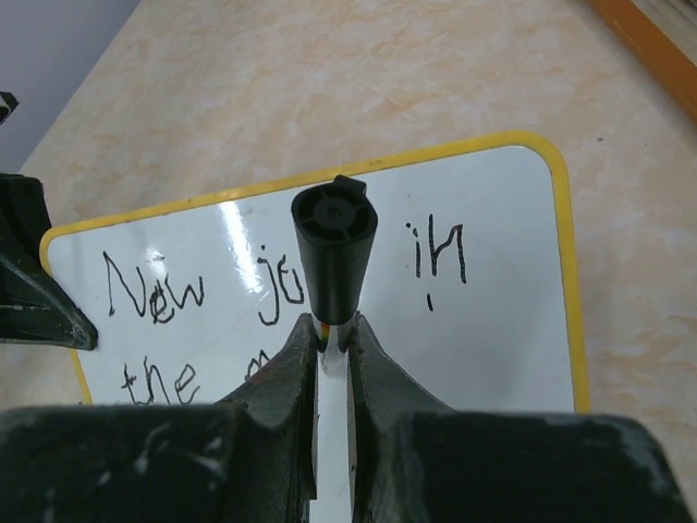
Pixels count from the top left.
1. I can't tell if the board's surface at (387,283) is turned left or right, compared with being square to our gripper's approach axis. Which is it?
Left
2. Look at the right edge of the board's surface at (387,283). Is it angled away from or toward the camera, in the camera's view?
Toward
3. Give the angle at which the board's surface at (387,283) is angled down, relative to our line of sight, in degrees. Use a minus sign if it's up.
15
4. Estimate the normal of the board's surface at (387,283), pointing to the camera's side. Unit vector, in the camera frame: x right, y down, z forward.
x=-0.32, y=0.21, z=-0.92
